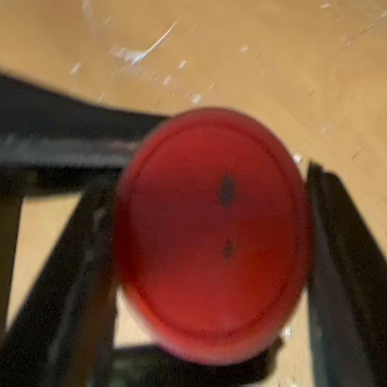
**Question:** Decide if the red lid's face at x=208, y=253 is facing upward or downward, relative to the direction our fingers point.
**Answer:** Up.

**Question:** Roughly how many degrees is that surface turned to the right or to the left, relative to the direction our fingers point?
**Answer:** 7° left.

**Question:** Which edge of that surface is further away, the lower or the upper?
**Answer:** Lower.

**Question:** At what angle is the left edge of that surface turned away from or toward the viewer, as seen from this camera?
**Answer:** 3° away.

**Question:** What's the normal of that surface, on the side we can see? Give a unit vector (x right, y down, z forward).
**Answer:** (-0.08, 0.15, -0.99)

